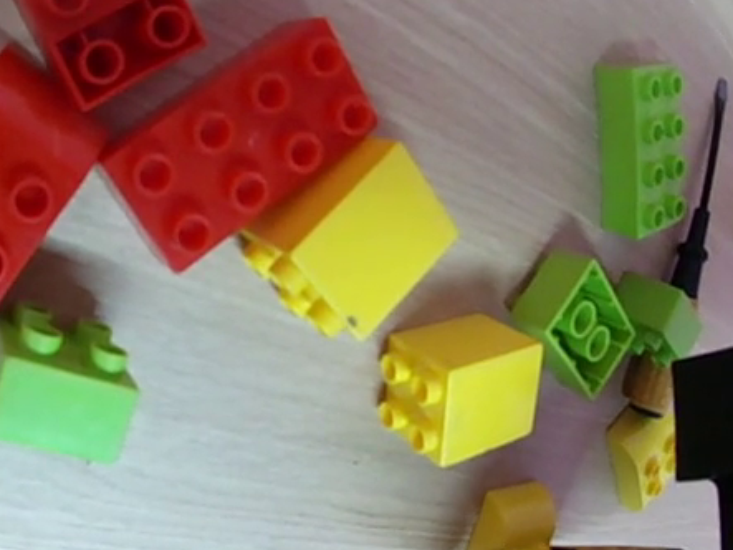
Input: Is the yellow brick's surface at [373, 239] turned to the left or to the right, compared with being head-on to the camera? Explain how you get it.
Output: Normal (right, down, forward): (0.52, 0.24, -0.82)
Result: Right.
